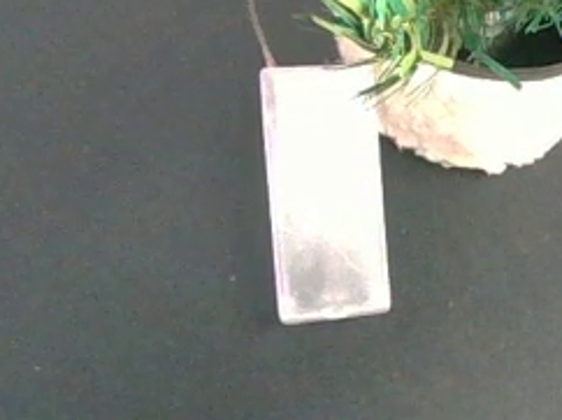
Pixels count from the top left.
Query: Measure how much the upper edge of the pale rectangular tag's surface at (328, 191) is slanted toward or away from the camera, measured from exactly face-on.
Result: 7 deg away
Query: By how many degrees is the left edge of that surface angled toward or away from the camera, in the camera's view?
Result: 7 deg toward
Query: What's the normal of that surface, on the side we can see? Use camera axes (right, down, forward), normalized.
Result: x=0.08, y=-0.10, z=-0.99
